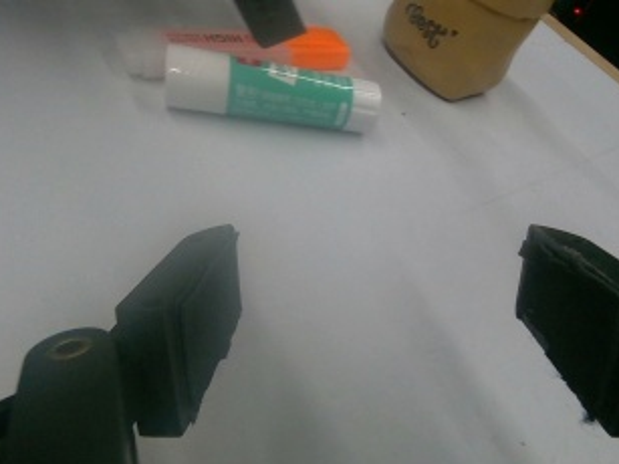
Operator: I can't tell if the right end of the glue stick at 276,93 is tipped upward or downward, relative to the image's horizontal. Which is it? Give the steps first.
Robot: Ends: right 378,110; left 165,76
Result: downward
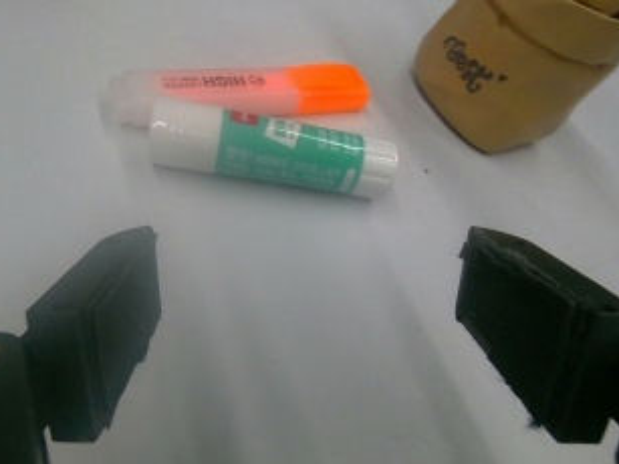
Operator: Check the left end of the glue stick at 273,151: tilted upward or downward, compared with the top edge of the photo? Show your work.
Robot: Ends: left 149,129; right 395,174
Result: upward
